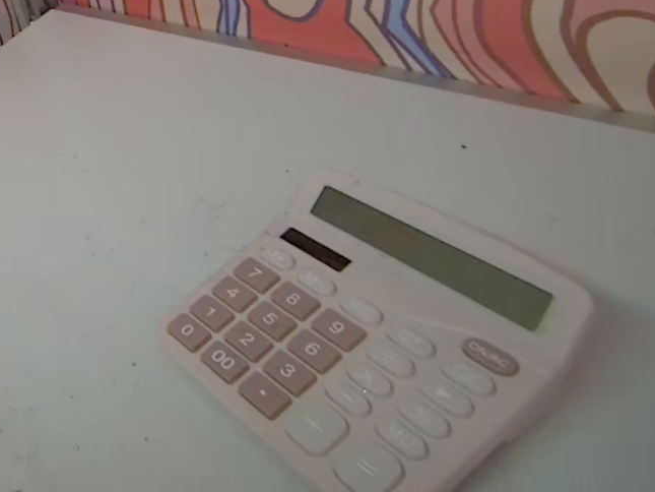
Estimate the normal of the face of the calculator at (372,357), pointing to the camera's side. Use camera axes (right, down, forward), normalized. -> [-0.15, -0.67, -0.73]
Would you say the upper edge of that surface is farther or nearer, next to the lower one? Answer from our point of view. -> Farther
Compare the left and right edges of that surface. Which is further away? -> Left
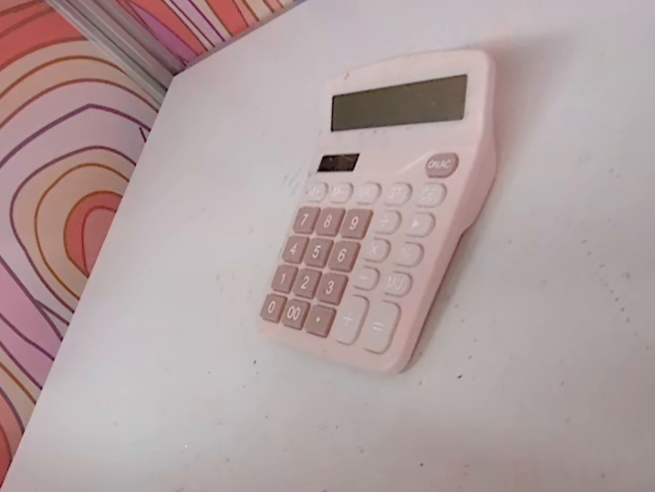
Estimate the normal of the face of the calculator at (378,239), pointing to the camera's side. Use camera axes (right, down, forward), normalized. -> [-0.69, -0.40, -0.61]
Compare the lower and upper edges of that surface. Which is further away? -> Upper
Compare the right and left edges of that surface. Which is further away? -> Left
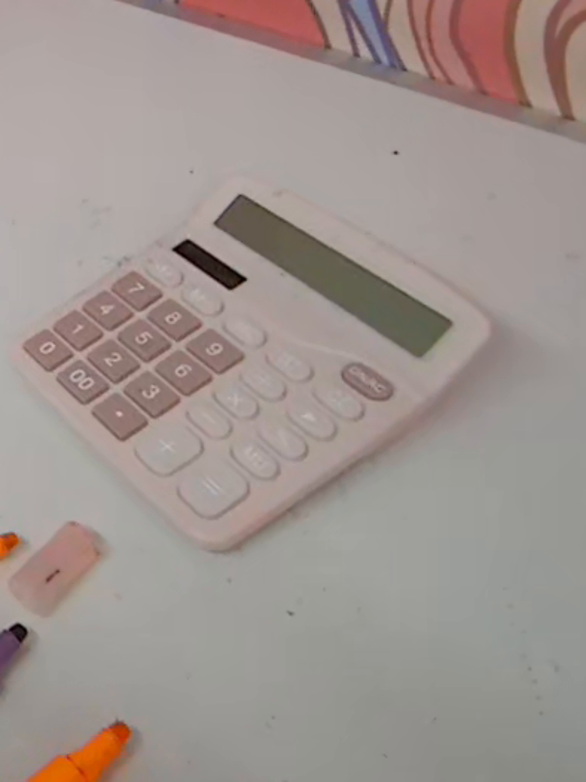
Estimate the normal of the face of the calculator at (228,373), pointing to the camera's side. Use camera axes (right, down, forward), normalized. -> [0.04, -0.59, -0.81]
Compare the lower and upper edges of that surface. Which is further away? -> Upper
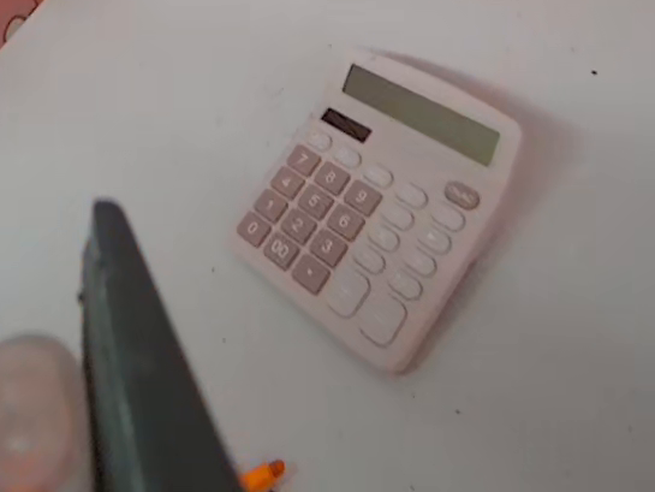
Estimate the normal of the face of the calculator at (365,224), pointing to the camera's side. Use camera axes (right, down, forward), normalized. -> [-0.30, -0.48, -0.83]
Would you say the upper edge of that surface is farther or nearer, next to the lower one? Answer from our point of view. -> Farther
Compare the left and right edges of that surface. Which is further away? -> Left
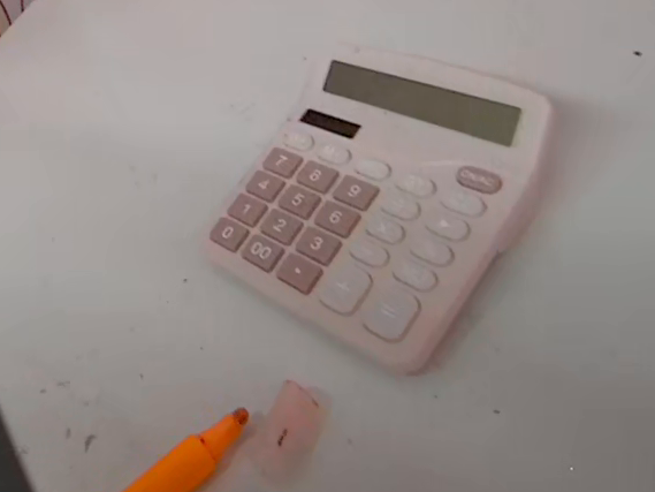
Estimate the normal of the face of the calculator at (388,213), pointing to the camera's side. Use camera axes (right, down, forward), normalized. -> [-0.32, -0.56, -0.76]
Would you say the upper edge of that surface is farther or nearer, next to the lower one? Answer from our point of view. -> Farther
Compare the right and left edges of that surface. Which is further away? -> Left
